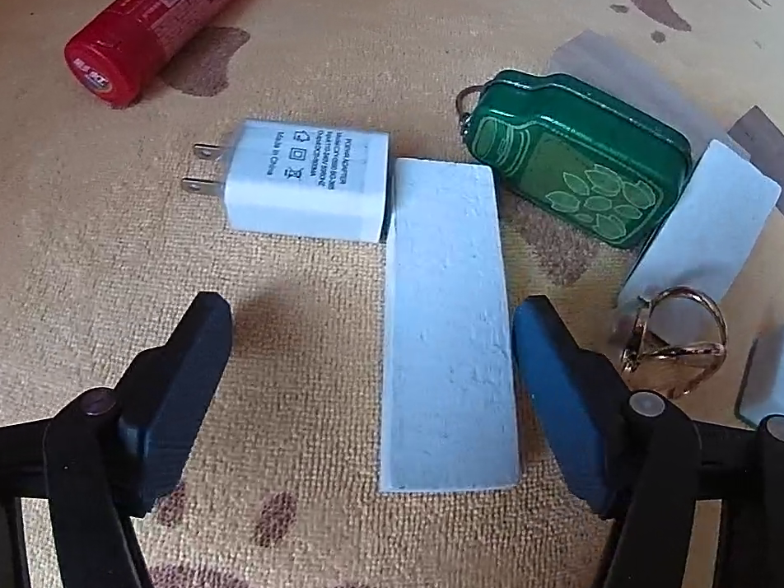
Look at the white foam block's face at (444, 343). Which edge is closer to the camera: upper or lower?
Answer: The lower edge
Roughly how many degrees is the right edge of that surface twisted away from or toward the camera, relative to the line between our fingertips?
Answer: Away from the camera by 2°
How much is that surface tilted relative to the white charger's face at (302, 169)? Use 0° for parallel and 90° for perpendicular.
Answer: 3°
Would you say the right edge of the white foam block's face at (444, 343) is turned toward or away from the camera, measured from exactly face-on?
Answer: Away from the camera
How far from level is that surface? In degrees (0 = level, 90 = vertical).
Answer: 1°
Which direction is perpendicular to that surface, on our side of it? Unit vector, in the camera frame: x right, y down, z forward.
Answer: (0.09, -0.41, -0.91)
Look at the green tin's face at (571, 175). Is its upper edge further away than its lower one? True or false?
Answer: False
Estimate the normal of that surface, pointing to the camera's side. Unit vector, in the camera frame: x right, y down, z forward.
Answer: (-0.53, 0.79, -0.31)
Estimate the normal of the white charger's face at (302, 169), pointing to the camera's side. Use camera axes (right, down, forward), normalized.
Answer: (0.13, -0.38, -0.92)
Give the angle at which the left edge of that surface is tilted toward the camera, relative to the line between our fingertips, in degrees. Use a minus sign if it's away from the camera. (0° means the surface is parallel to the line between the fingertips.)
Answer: 5
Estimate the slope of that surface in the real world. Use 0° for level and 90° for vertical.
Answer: 3°
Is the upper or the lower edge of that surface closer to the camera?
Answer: The lower edge
